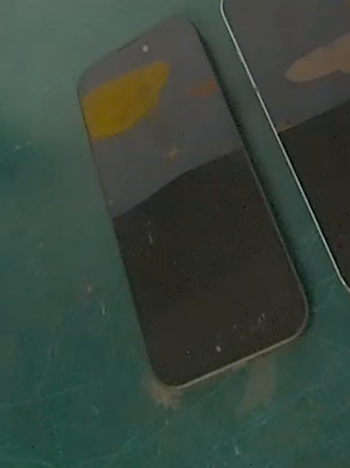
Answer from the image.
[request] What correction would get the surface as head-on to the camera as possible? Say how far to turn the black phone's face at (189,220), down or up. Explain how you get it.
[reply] Normal (right, down, forward): [-0.36, -0.18, -0.91]
Result: turn it down by 12°
